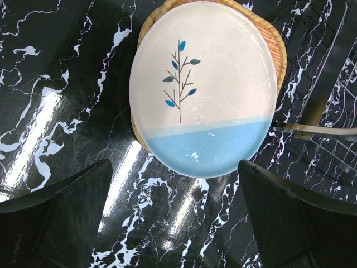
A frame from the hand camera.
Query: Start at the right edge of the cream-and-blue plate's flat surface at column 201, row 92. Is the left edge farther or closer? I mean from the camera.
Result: closer
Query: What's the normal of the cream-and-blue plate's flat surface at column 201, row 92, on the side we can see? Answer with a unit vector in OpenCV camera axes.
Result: x=0.38, y=0.16, z=-0.91
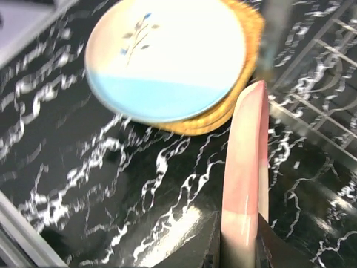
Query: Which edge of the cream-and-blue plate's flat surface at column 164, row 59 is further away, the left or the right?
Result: left
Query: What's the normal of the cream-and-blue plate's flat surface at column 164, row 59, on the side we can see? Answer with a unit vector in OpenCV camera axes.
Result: x=-0.26, y=-0.39, z=-0.88
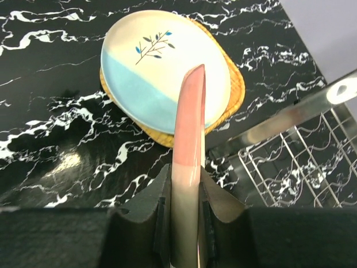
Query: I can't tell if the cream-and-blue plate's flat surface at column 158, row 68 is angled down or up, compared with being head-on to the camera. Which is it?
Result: up
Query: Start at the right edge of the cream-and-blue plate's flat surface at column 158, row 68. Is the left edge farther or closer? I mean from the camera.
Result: closer
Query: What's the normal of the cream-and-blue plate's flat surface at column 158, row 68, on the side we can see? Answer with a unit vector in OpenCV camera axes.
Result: x=0.32, y=-0.28, z=-0.90
